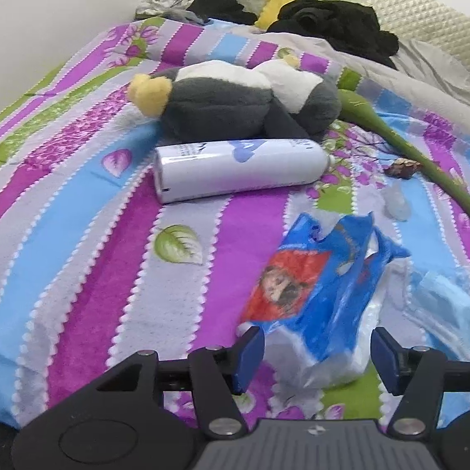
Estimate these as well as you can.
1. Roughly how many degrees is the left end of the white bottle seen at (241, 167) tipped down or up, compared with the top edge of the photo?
down by 5 degrees
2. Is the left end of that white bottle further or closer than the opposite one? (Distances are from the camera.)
closer
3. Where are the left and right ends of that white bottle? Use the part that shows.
(154, 178) and (329, 161)
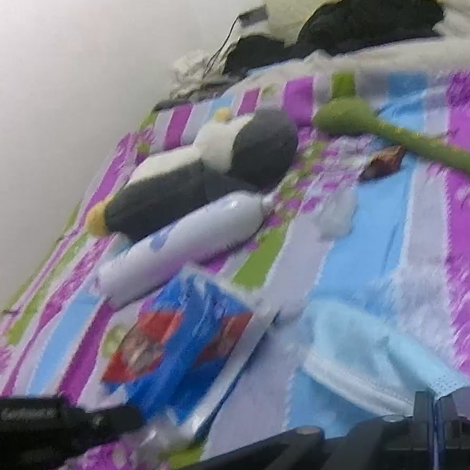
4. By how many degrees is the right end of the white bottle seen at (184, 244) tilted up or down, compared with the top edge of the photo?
up by 30 degrees
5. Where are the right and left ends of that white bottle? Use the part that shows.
(272, 198) and (101, 296)
